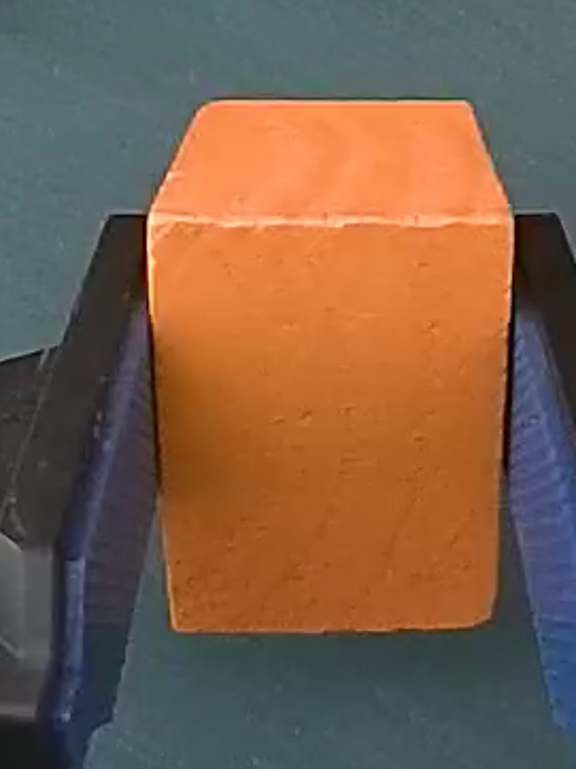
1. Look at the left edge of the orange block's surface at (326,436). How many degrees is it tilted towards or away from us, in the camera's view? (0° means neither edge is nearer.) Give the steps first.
Normal (right, down, forward): x=-0.05, y=0.45, z=-0.89
Result: 1 deg away from us.
